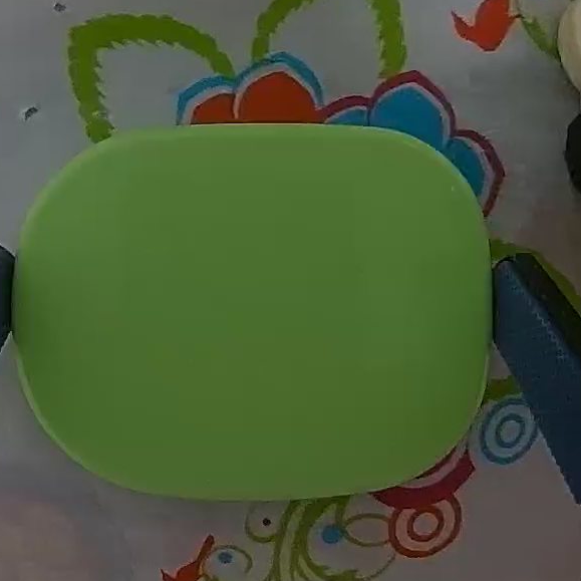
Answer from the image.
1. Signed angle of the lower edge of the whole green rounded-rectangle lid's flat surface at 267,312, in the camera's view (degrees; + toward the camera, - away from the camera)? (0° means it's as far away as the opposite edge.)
-8
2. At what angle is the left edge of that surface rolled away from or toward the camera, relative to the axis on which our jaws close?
away by 1 degree
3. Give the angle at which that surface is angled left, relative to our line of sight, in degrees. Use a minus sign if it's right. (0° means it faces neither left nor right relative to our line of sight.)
-2
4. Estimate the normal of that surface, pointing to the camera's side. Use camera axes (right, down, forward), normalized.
[0.07, 0.10, -0.99]
